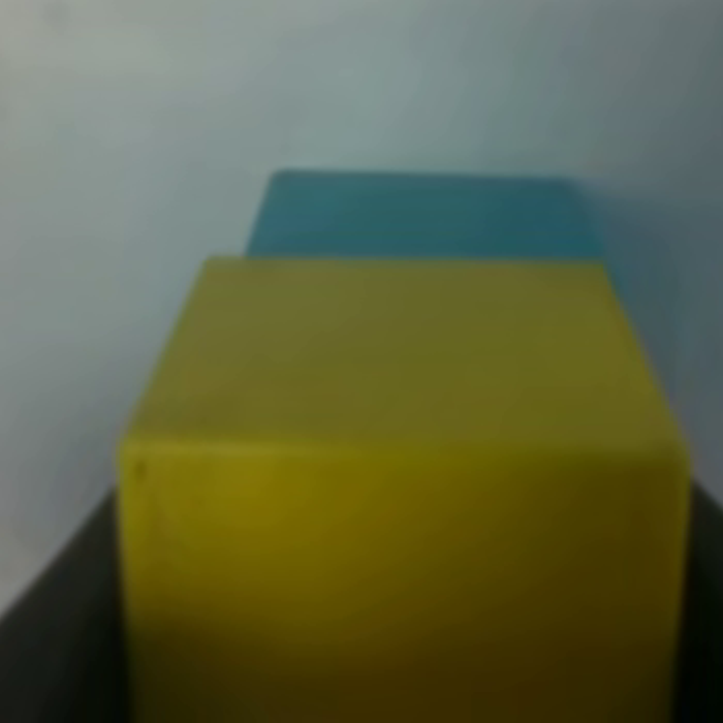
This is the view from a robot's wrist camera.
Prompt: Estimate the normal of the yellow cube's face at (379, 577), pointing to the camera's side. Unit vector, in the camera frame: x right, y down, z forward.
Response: [-0.02, 0.34, -0.94]

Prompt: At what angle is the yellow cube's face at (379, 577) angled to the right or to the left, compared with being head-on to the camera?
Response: 0°.

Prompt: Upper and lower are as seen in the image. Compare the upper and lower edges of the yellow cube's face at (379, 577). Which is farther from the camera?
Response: The lower edge.

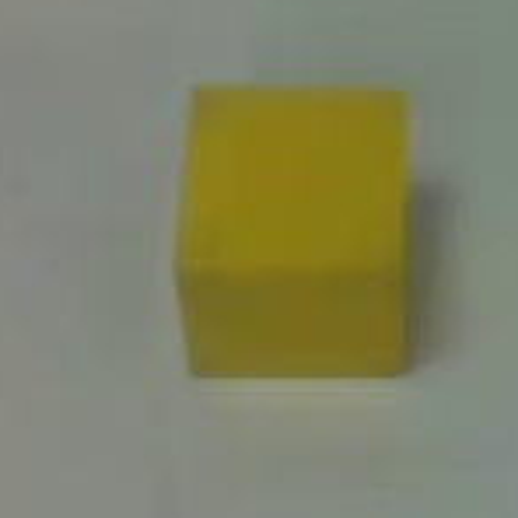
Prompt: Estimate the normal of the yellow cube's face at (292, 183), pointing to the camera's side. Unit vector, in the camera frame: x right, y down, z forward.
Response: [-0.06, -0.54, -0.84]

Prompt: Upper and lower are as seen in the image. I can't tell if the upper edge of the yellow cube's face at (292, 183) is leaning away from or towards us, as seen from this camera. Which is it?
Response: Away from us.

